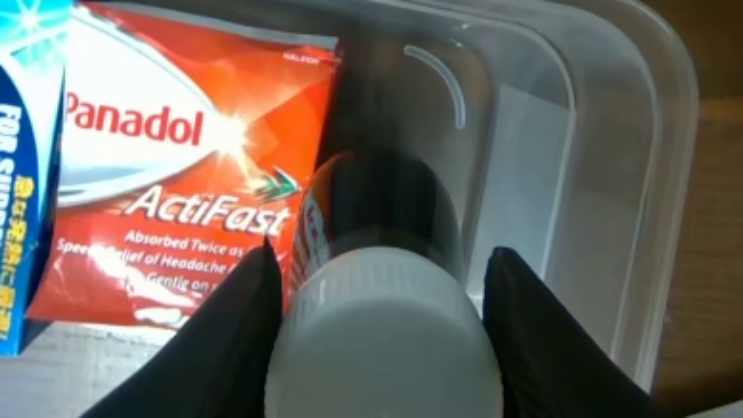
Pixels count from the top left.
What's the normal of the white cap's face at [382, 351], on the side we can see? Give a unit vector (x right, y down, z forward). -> x=0.06, y=0.18, z=-0.98
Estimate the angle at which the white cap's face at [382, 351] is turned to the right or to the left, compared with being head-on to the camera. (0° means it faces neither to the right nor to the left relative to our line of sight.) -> Right by 5°.
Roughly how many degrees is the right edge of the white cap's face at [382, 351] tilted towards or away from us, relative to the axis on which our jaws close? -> Away by 5°.
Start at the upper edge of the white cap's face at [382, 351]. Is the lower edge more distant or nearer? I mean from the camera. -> More distant.
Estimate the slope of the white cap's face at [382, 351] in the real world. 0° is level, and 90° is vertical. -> 6°.
